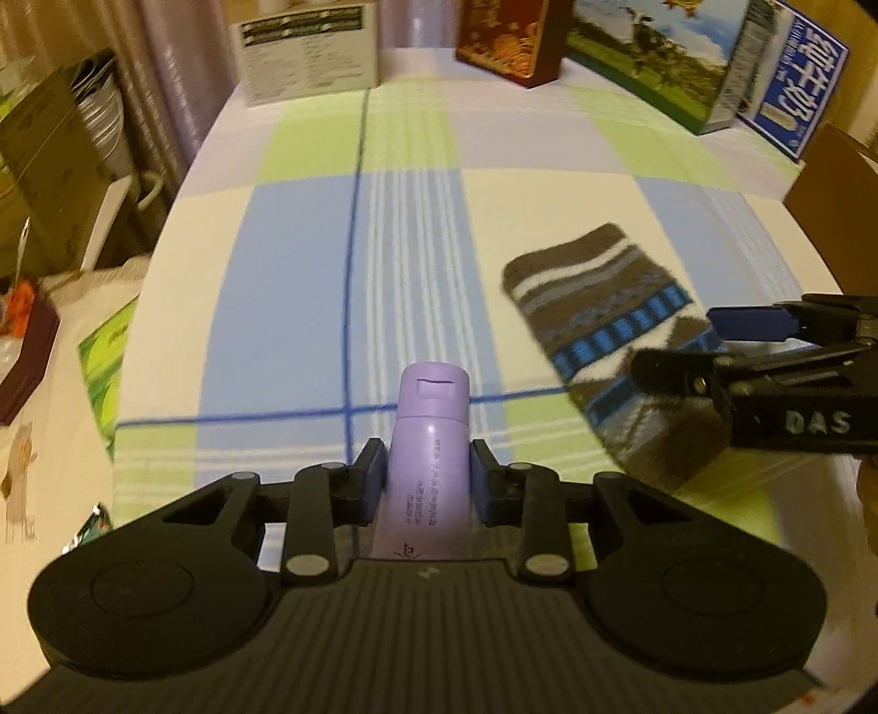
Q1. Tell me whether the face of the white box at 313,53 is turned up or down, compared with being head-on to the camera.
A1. Down

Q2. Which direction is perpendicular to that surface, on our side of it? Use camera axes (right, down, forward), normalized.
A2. [0.21, 0.86, -0.46]

